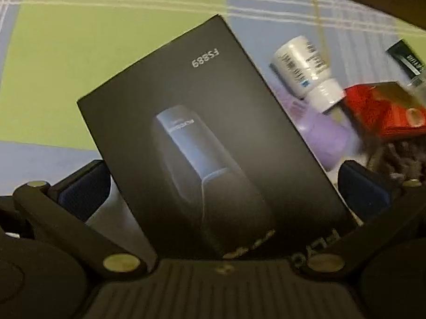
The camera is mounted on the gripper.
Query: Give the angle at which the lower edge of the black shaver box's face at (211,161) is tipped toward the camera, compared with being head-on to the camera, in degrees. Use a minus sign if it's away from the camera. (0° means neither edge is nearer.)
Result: 1
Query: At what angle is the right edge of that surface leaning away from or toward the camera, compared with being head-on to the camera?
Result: Toward by 6°
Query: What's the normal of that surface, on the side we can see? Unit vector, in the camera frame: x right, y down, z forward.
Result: [-0.10, -0.02, -0.99]
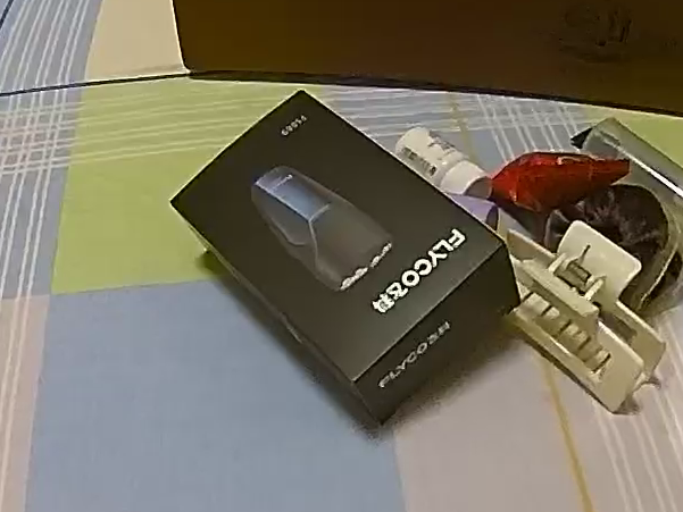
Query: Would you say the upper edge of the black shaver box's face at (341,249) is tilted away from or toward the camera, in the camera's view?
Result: Away
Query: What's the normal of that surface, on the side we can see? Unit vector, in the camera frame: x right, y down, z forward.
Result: [-0.24, -0.50, -0.83]
